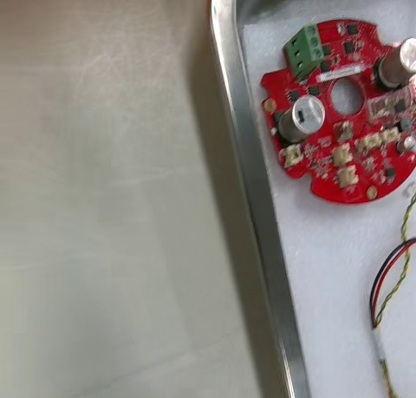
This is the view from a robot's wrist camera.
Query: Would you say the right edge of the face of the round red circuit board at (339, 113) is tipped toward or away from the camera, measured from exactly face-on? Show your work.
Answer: Normal (right, down, forward): (0.17, -0.11, -0.98)
Result: away
